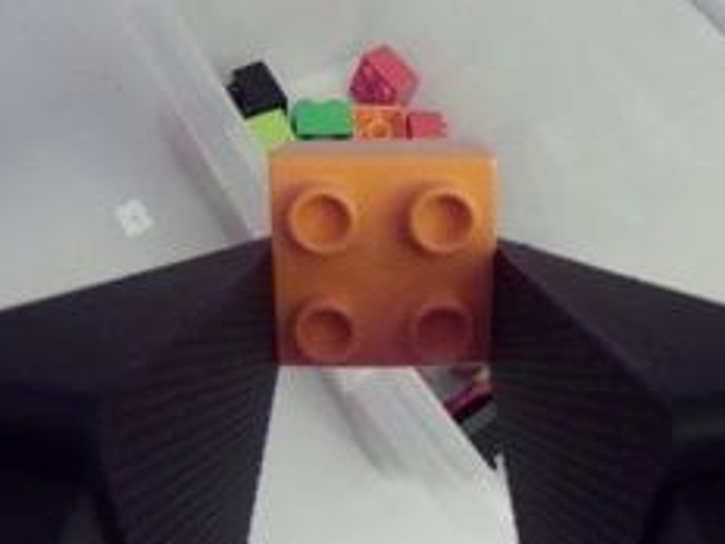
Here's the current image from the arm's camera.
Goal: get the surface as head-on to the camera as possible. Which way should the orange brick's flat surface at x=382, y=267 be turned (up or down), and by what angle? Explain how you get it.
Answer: Normal (right, down, forward): (-0.02, 0.23, -0.97)
Result: Turn it 13 degrees up.
